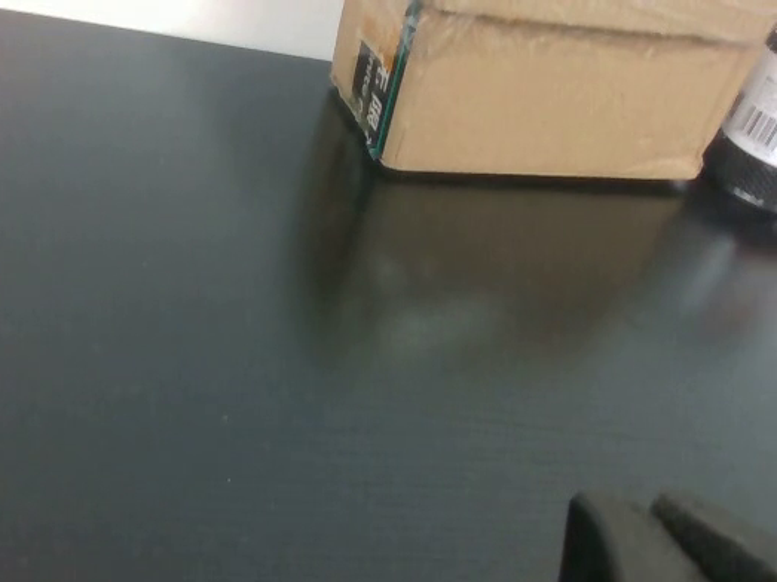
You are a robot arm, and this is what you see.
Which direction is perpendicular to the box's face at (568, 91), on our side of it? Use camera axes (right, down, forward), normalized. x=0.33, y=0.65, z=-0.68
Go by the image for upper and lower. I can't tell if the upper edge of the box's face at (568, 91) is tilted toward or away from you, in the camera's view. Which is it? toward
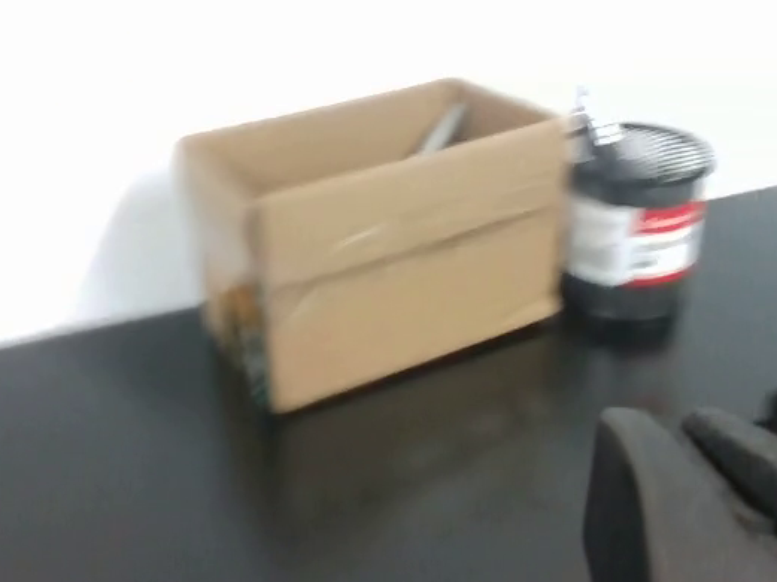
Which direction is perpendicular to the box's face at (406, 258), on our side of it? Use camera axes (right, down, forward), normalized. x=0.54, y=0.47, z=-0.70
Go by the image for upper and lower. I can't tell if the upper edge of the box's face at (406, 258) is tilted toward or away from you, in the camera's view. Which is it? toward
